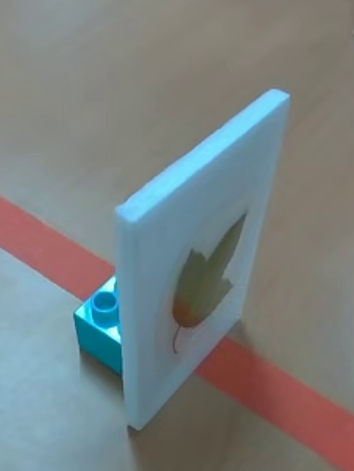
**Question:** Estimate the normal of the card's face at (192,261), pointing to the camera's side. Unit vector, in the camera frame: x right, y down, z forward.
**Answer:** x=0.79, y=0.46, z=-0.41

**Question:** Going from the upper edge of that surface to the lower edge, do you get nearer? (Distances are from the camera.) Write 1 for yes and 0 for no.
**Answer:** 0

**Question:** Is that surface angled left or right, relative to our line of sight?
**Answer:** Right.

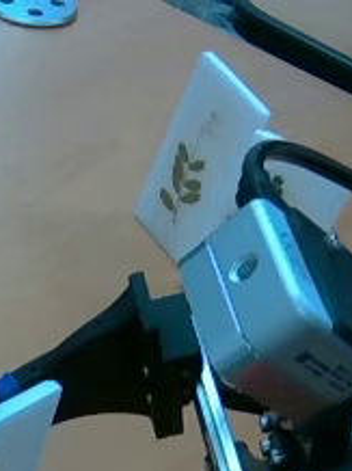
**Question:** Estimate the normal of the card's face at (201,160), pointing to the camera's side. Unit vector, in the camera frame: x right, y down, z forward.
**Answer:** x=-0.78, y=0.00, z=-0.63

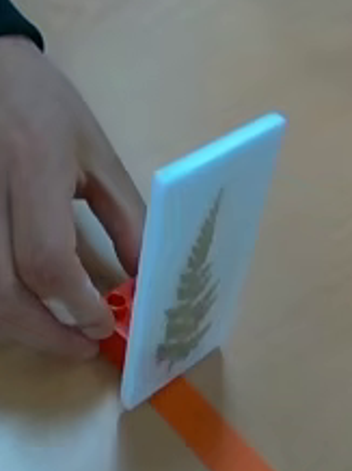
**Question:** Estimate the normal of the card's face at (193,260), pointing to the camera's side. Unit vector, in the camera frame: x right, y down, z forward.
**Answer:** x=0.70, y=0.56, z=-0.44

